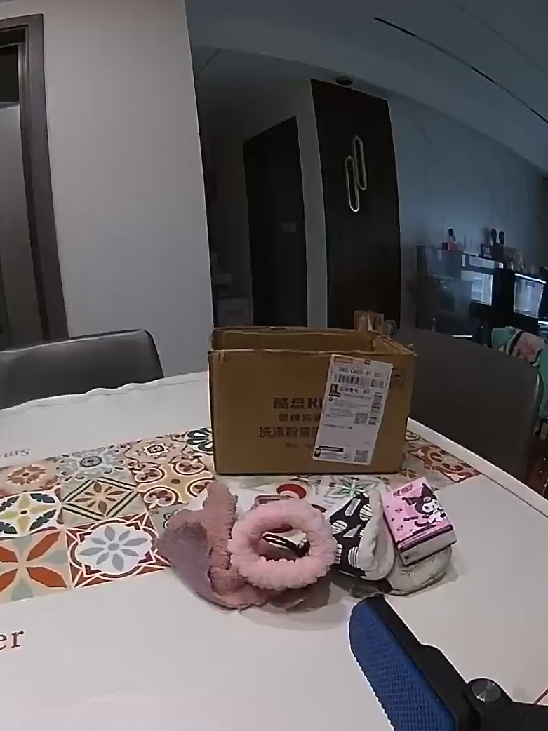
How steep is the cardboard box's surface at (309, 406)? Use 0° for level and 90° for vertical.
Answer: 90 deg.
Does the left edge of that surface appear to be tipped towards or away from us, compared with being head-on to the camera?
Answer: Towards.
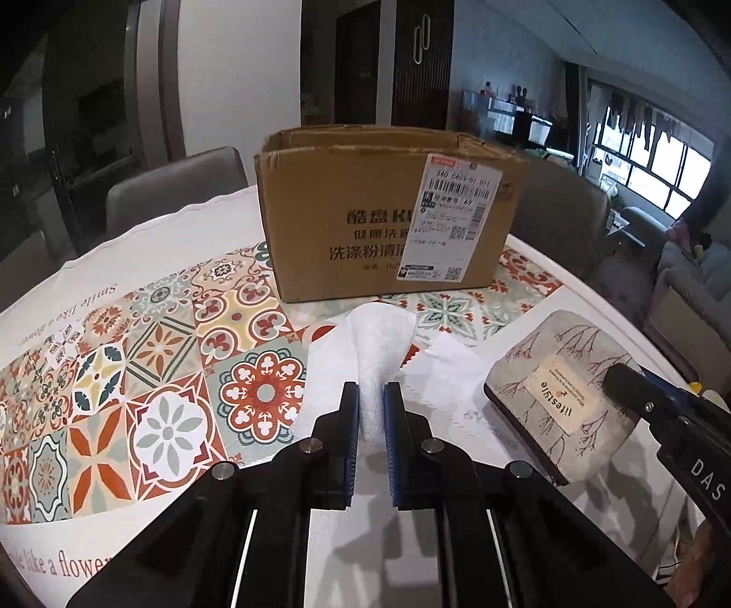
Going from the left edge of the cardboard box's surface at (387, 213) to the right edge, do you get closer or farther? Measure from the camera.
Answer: Farther.
